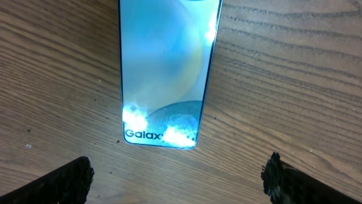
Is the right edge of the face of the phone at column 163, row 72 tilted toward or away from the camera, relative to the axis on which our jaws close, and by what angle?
toward the camera by 1°
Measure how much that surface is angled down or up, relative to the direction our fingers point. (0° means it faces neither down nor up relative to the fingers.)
0°
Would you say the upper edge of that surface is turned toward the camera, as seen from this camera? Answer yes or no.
yes
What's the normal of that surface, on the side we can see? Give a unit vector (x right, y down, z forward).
[-0.03, 0.44, -0.90]
